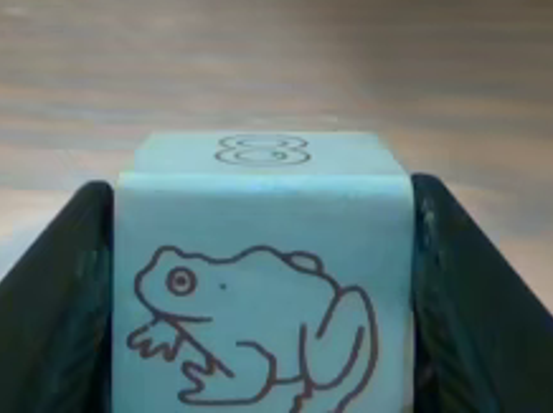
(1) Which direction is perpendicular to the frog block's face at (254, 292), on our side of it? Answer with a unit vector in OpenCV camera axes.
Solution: [0.06, 0.27, -0.96]
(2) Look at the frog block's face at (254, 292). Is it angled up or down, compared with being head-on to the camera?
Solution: Down
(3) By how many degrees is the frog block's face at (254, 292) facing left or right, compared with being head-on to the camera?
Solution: 2° right
